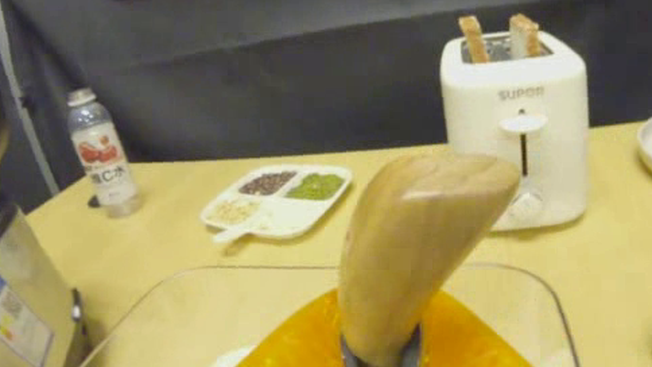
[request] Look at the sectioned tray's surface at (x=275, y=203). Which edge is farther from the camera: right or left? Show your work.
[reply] Normal (right, down, forward): (-0.20, -0.87, -0.46)
Result: Left.
